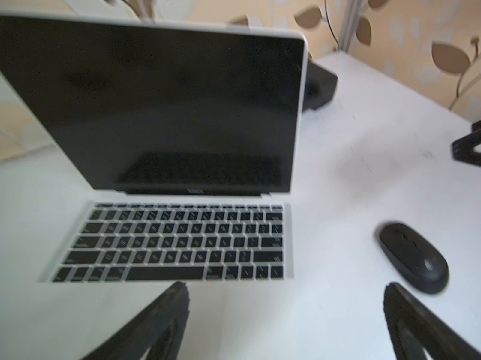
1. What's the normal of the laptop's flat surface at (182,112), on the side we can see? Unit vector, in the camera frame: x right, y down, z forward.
[-0.11, 0.72, -0.68]
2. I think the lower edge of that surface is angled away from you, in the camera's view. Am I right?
yes
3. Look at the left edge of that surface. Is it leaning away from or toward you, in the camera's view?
away from me
